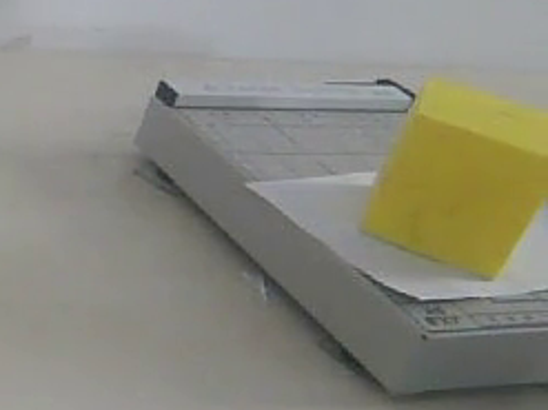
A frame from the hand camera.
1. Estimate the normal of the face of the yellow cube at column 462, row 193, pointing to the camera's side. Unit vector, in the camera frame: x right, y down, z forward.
[-0.33, 0.30, -0.89]
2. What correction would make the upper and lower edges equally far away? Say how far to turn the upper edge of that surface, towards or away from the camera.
Turn it 18 degrees away from the camera.
